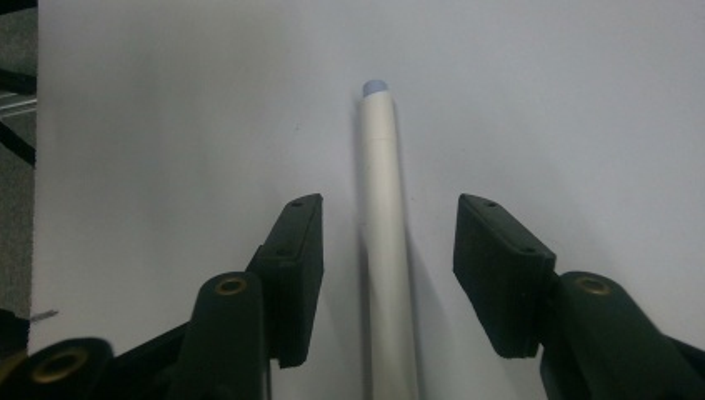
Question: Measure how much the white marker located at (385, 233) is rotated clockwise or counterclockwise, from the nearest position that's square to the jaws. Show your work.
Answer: Ends: upper (376, 80); lower (396, 399)
Axis, lower to upper (right, down, forward): (-0.02, -0.92, 0.39)
Fingers: (-0.01, -0.31, 0.95)
Result: 2° counterclockwise

